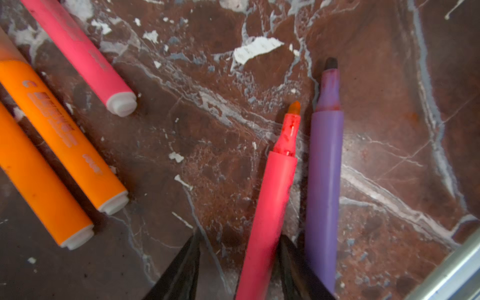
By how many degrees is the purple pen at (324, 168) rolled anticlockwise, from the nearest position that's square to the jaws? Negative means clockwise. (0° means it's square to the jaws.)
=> -2
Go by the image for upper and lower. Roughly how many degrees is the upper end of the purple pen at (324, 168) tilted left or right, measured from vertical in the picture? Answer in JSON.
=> {"direction": "right", "degrees": 3}
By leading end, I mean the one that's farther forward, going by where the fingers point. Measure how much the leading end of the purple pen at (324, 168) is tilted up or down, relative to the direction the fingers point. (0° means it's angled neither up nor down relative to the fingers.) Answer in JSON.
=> {"direction": "up", "degrees": 66}
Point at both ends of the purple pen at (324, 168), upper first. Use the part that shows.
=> (330, 57) and (317, 287)
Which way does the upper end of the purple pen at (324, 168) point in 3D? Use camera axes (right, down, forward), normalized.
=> x=0.04, y=-1.00, z=-0.05
